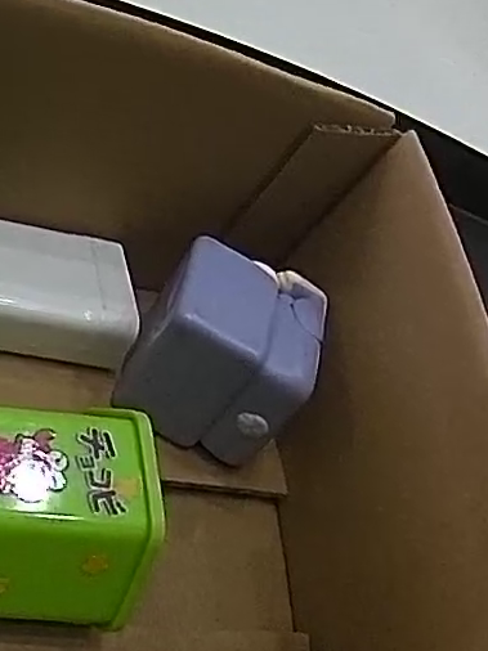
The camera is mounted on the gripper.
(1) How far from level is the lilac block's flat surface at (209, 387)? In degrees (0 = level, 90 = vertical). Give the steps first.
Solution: Normal (right, down, forward): (-0.11, 0.59, -0.80)
Up: (0.53, -0.54, -0.66)
Result: 82°
